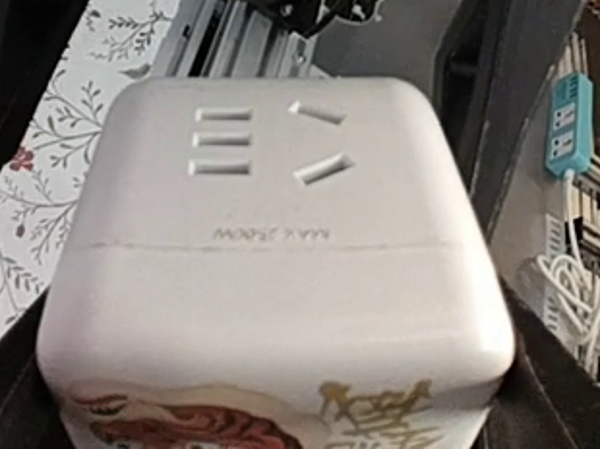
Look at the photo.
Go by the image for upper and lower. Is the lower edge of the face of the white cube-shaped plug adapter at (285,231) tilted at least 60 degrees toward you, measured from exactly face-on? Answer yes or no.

no

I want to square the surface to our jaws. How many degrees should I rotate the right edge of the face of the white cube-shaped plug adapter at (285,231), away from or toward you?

turn it 1 degree toward me

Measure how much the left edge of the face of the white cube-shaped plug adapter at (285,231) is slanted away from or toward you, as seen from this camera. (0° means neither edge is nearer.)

3 degrees toward me

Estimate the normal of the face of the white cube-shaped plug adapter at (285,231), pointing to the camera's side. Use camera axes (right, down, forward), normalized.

x=0.04, y=-0.71, z=-0.70

